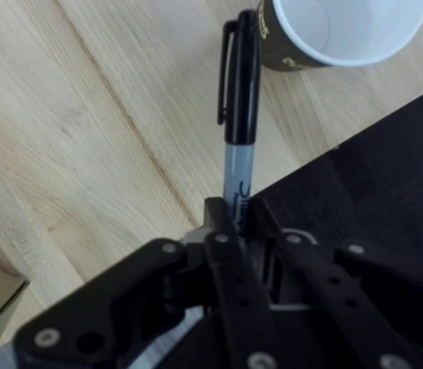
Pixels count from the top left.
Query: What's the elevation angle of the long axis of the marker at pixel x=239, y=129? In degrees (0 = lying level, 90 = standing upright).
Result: 11°.
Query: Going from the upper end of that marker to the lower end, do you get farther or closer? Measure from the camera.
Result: Farther.
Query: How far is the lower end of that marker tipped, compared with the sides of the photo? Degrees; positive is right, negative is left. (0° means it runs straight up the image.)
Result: -1
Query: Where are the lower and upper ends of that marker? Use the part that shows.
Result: x=238, y=238 and x=241, y=10
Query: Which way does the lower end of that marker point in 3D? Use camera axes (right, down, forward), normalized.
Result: x=0.01, y=0.94, z=0.34
